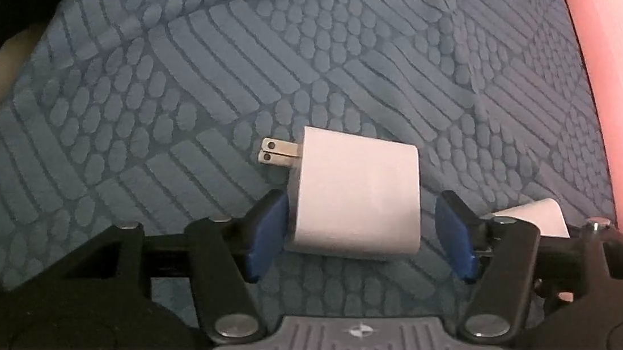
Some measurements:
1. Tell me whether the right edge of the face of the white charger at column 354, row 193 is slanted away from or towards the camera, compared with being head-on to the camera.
away from the camera
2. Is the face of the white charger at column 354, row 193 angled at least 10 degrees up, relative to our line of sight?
yep
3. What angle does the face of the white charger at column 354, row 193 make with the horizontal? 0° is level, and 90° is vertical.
4 degrees
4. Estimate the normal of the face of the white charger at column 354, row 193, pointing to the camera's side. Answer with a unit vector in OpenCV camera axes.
[0.21, -0.38, -0.90]
